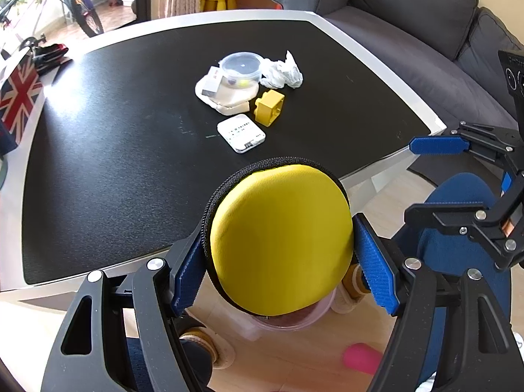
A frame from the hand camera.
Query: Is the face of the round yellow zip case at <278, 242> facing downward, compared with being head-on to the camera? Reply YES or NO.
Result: YES
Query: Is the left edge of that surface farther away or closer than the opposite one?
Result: Closer
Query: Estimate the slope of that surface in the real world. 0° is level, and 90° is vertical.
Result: 34°
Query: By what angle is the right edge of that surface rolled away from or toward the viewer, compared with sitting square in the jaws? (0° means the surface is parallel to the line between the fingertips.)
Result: Away by 22°
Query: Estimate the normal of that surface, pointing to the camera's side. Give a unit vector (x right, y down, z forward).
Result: x=0.29, y=0.11, z=-0.95
